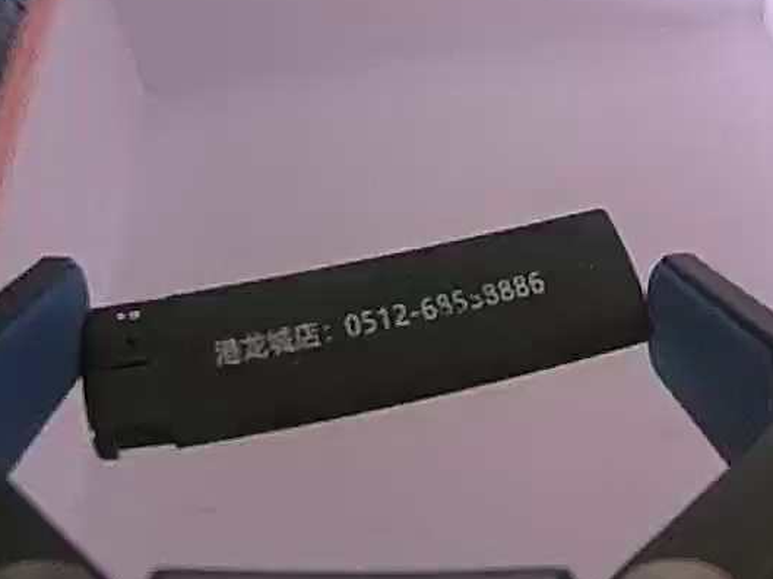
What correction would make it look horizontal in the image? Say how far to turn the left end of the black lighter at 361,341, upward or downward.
turn it up by 13 degrees
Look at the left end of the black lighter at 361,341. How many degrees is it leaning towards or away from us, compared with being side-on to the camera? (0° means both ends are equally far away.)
towards by 7 degrees
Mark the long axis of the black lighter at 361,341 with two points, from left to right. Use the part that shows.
82,397 and 637,269
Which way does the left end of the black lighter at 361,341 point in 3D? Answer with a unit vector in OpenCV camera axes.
x=-0.96, y=0.22, z=-0.14
